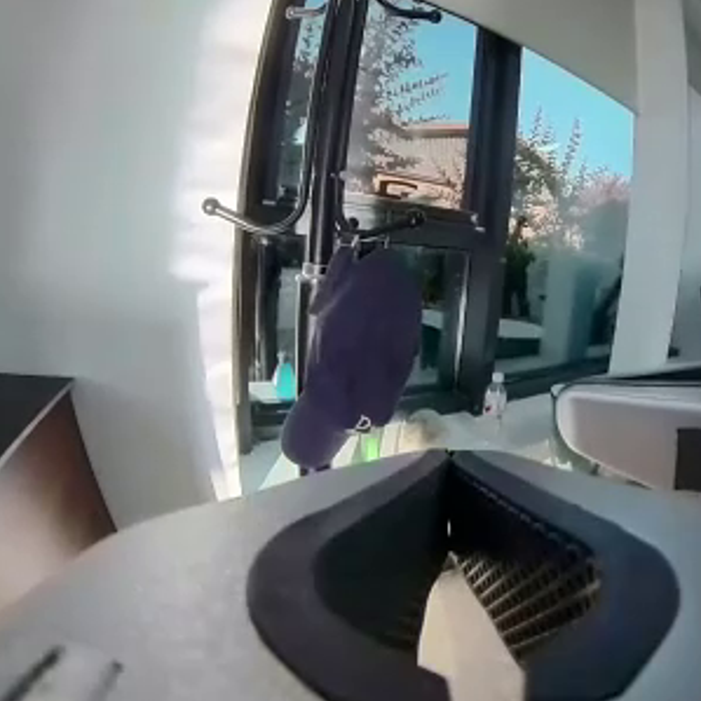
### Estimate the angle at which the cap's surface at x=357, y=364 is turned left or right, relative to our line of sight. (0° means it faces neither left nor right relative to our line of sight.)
Right by 7°

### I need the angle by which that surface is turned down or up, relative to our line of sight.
Down by 25°

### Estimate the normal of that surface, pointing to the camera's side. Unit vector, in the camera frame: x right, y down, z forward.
[0.10, 0.38, -0.92]

